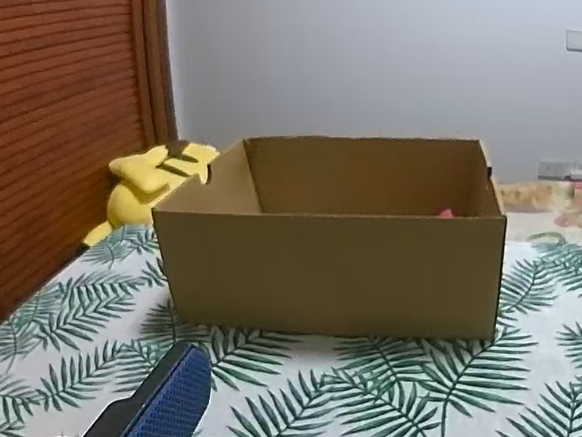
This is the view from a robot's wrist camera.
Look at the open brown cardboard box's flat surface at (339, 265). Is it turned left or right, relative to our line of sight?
left
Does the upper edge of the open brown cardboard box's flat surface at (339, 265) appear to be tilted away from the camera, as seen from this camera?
nope
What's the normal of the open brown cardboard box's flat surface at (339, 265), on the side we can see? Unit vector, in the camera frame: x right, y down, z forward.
(-0.25, 0.45, -0.86)
